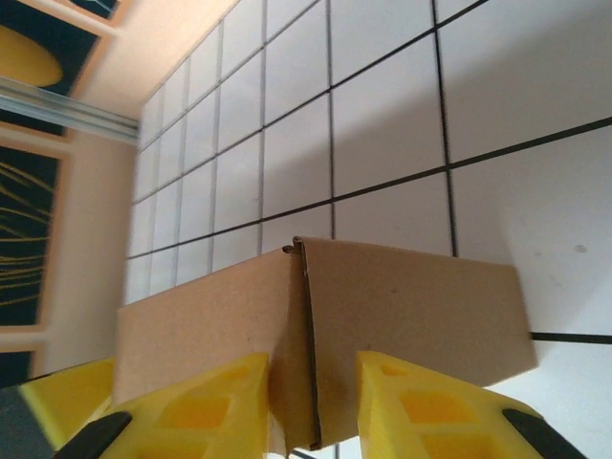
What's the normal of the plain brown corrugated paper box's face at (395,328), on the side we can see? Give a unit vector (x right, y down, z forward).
(0.66, -0.25, -0.70)
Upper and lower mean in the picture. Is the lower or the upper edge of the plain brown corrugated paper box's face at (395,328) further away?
upper
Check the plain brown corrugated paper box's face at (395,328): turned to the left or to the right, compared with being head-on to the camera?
right
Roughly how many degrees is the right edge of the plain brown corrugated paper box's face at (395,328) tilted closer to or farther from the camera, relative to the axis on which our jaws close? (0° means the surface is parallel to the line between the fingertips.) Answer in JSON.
{"direction": "farther", "degrees": 43}
